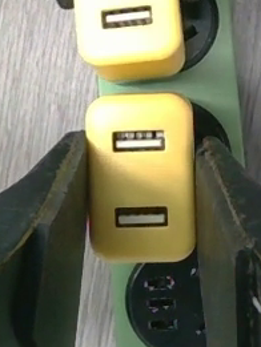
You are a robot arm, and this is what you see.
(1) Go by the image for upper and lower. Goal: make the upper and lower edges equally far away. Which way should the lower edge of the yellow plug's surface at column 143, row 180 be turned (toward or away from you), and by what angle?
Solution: Turn it toward me by 6°
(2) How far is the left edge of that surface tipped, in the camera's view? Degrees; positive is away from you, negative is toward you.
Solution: 3
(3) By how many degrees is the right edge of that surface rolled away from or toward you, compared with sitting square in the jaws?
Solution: Toward me by 2°
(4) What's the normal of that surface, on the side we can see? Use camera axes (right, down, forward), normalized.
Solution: (-0.08, 0.10, -0.99)
